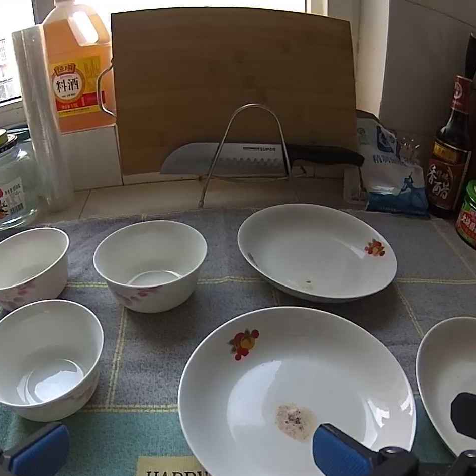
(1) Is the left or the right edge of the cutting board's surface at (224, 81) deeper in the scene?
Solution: right
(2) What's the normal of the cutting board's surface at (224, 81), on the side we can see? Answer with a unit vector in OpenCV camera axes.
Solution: (0.19, 0.23, -0.95)
